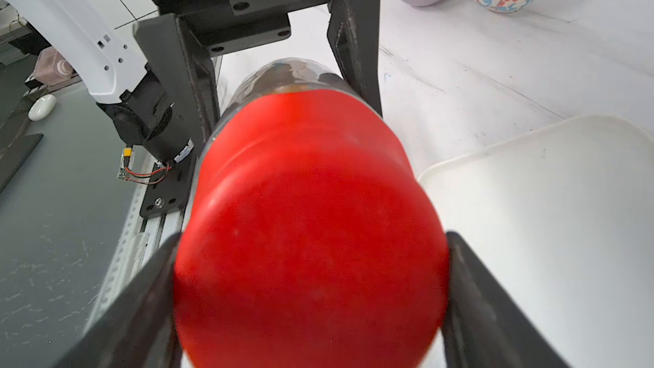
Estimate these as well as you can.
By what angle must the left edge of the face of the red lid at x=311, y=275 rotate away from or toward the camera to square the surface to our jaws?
turn it 6 degrees away from the camera
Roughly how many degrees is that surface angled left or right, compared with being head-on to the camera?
7 degrees right
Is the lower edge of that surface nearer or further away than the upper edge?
further away
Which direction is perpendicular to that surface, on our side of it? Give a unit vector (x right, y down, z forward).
(0.14, 0.43, -0.89)
